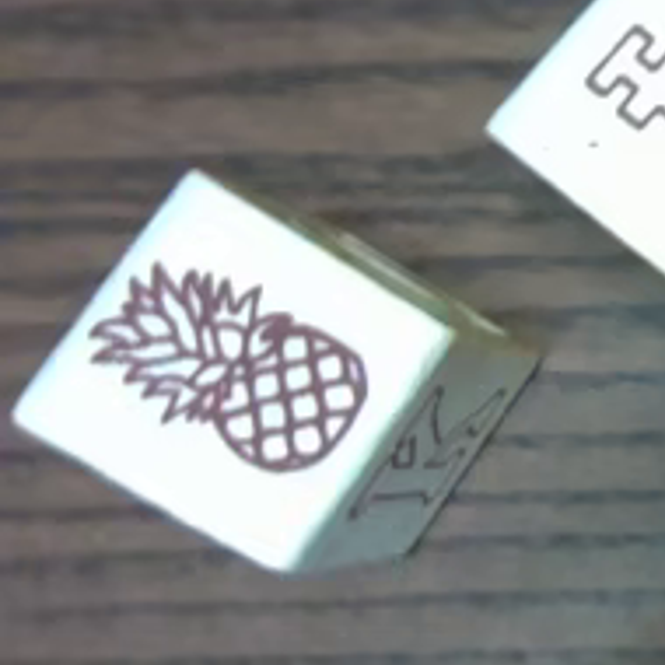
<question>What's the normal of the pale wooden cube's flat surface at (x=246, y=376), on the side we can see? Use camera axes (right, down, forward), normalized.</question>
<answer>(-0.43, -0.10, -0.90)</answer>
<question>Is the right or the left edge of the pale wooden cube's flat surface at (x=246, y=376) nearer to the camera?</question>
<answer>The right edge</answer>
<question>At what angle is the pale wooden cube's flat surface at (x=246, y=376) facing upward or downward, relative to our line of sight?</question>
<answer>4° upward</answer>
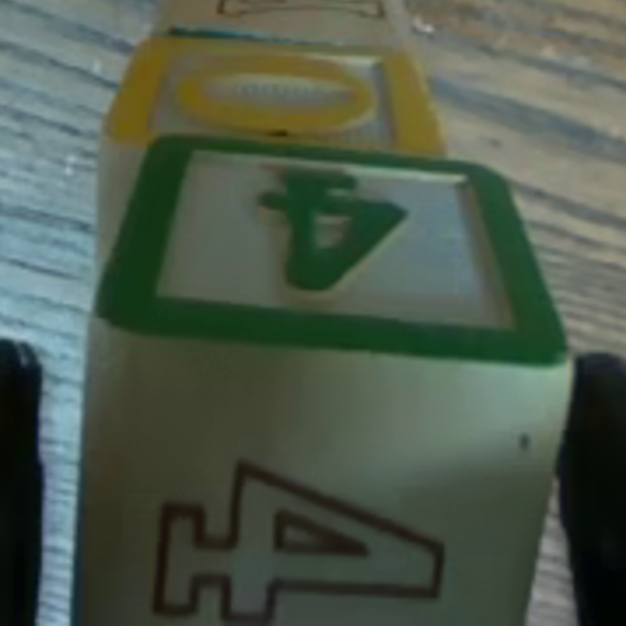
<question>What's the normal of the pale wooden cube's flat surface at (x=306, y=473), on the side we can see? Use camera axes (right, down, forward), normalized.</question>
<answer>(0.04, 0.41, -0.91)</answer>
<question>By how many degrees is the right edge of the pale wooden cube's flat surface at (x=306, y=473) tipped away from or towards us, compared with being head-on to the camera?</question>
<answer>2° away from us</answer>
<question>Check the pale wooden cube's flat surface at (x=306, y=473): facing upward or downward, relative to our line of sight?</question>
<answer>Downward</answer>
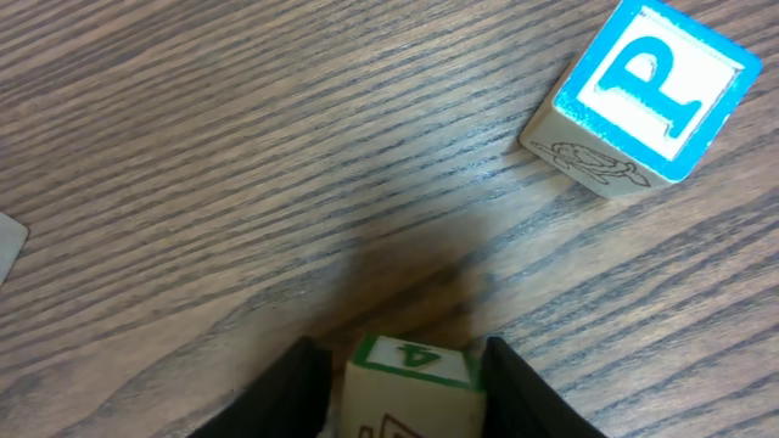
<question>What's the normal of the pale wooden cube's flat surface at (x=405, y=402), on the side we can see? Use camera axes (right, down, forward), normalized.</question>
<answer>(-0.10, -0.08, -0.99)</answer>
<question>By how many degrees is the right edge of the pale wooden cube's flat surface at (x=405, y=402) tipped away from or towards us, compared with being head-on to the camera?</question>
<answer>4° towards us</answer>
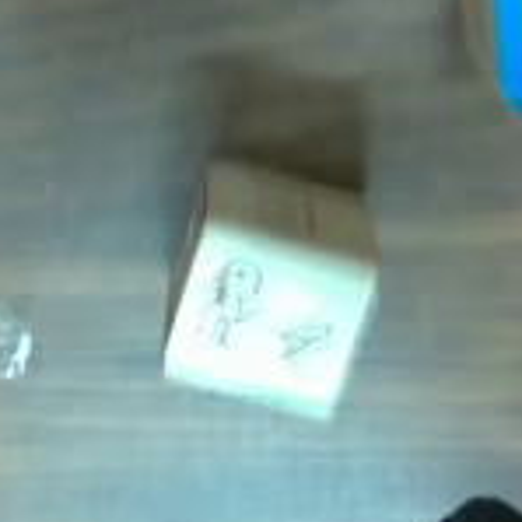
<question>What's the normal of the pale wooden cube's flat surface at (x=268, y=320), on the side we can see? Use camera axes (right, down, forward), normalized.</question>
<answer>(0.01, 0.45, -0.89)</answer>
